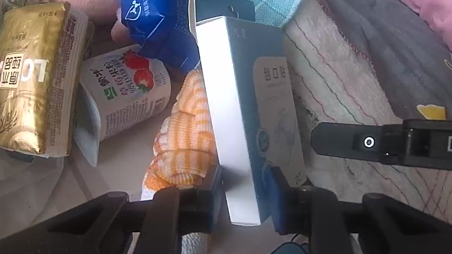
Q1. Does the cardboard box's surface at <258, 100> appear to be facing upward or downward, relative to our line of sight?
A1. Up.

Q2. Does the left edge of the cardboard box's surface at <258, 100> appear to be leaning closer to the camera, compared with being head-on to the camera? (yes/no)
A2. Yes.

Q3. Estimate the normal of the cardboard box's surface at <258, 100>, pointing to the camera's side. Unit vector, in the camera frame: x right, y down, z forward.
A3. (0.77, -0.11, -0.63)

